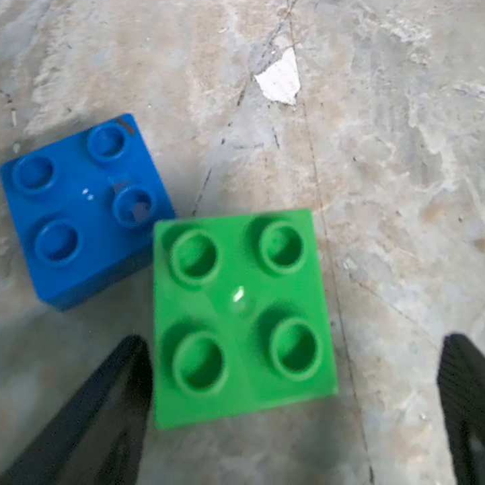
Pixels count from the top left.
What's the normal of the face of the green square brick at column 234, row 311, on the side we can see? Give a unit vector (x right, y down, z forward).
(0.09, -0.15, -0.99)
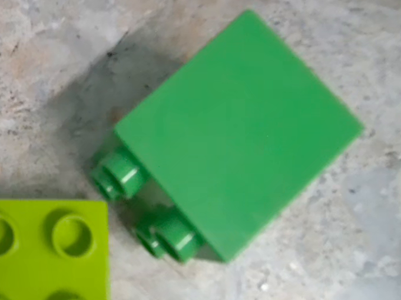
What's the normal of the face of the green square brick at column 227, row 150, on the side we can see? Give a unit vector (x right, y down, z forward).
(0.37, -0.18, -0.91)
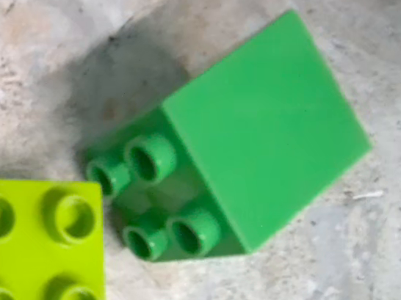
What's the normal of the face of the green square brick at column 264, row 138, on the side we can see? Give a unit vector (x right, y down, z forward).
(0.60, -0.20, -0.78)
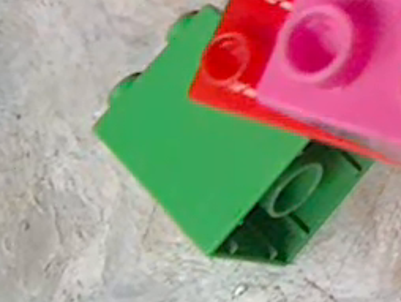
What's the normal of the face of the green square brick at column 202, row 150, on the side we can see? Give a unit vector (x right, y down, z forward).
(-0.46, -0.19, -0.87)
